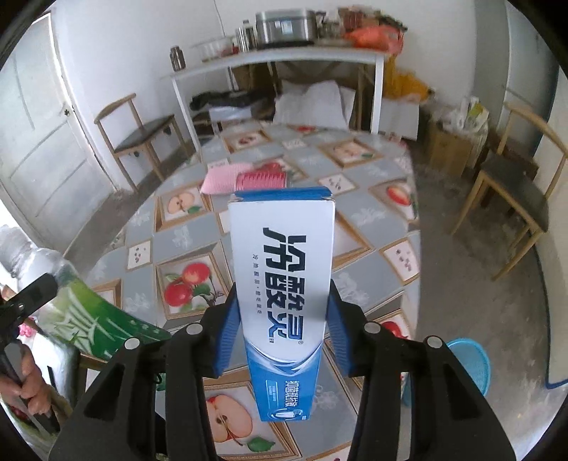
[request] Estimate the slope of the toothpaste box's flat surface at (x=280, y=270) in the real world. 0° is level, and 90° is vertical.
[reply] 57 degrees
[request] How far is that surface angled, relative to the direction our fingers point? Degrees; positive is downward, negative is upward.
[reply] 1
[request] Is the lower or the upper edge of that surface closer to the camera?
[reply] the upper edge
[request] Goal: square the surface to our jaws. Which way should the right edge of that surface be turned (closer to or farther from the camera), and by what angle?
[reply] turn it farther from the camera by 2 degrees
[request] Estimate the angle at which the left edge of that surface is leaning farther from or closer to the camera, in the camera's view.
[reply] farther from the camera by 2 degrees
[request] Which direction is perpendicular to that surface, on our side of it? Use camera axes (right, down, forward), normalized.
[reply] (-0.01, 0.25, -0.97)
